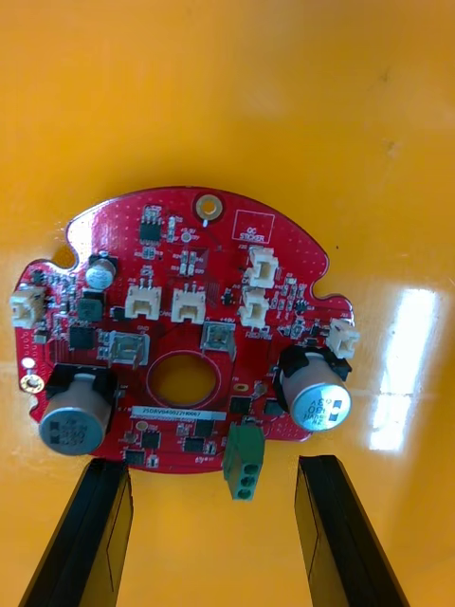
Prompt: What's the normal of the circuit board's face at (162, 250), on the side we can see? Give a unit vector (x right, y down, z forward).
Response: x=0.11, y=0.41, z=-0.90

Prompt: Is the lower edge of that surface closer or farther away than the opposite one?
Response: farther away

